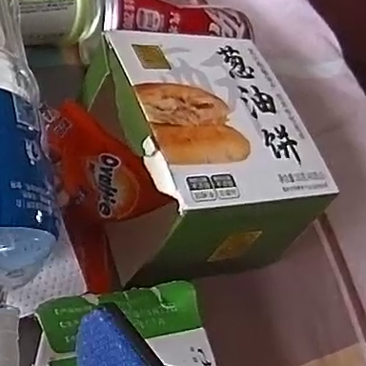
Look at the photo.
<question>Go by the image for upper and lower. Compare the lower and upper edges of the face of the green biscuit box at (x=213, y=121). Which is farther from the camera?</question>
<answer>Upper.</answer>
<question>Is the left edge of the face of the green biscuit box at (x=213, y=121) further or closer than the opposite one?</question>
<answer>Closer.</answer>
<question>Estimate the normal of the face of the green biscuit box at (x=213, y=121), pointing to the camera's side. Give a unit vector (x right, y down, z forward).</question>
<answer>(0.45, -0.56, -0.69)</answer>
